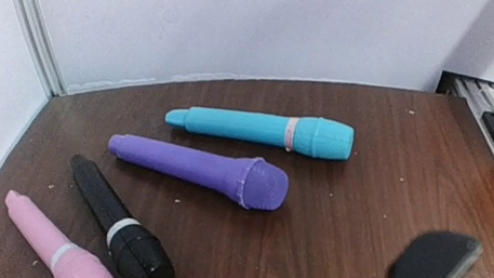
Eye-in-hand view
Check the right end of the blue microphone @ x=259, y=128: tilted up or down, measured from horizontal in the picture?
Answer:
down
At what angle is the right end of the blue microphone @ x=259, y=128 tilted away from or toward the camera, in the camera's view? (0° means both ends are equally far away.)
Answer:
25 degrees toward
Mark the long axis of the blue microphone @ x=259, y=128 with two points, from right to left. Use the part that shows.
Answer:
x=352, y=145 and x=165, y=116
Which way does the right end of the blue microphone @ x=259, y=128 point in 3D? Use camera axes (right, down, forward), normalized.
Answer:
(0.90, 0.16, -0.42)
